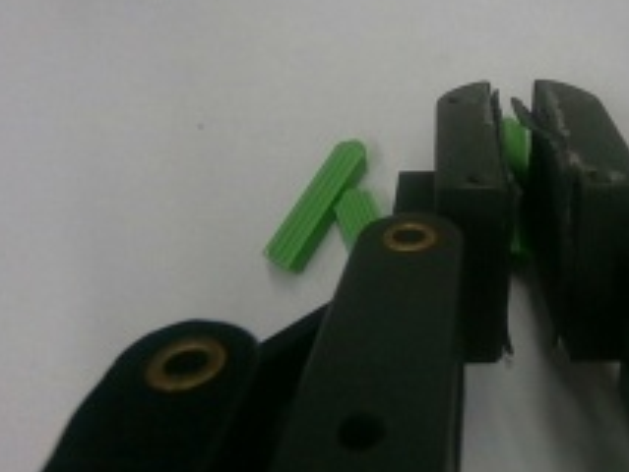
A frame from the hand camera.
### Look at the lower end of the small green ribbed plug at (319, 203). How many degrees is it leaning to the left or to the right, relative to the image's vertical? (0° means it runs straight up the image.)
Left by 33 degrees

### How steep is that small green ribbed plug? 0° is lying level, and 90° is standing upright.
2 degrees

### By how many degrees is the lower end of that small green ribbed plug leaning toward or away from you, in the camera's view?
Toward by 12 degrees

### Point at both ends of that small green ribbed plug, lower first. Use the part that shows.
(278, 266) and (358, 142)

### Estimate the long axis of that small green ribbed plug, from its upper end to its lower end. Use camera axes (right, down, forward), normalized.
(-0.51, 0.84, -0.17)

